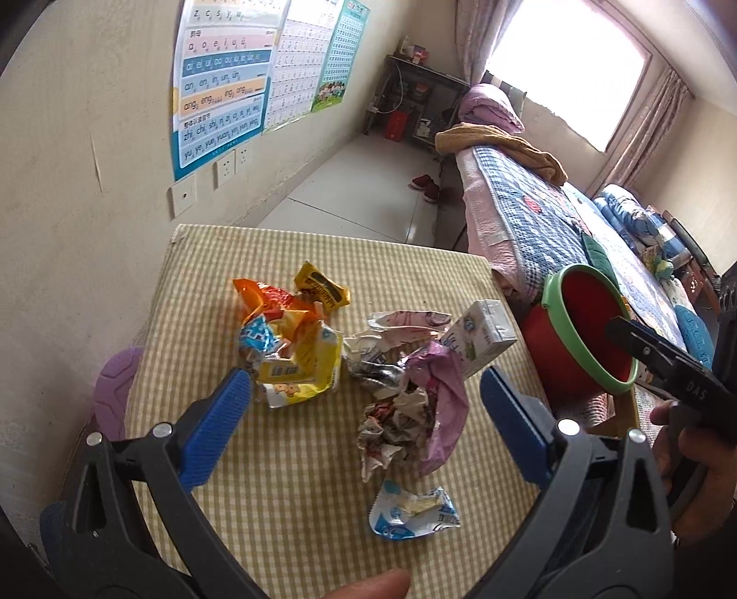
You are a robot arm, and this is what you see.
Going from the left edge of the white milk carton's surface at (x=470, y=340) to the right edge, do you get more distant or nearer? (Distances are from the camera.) nearer
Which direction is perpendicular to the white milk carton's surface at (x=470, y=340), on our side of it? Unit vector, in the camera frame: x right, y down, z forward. (-0.94, -0.03, -0.33)
